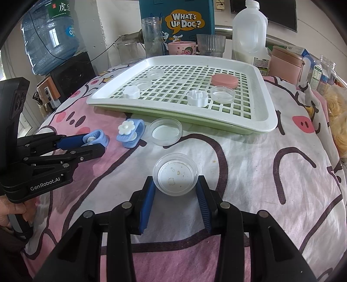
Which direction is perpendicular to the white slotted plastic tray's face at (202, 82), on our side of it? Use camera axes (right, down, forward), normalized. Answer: x=-0.12, y=-0.65, z=-0.75
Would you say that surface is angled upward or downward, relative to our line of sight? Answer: upward
